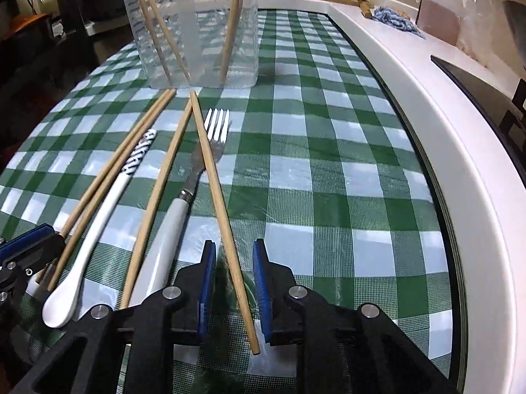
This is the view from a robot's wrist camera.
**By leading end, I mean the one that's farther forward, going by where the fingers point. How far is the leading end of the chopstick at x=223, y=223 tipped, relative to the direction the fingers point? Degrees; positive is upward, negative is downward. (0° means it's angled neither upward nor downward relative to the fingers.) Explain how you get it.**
Ends: upper x=193, y=90; lower x=257, y=354
Axis, lower to upper (right, down, forward): (-0.30, -0.80, 0.52)
Fingers: (-0.12, -0.28, 0.95)
Result: 39

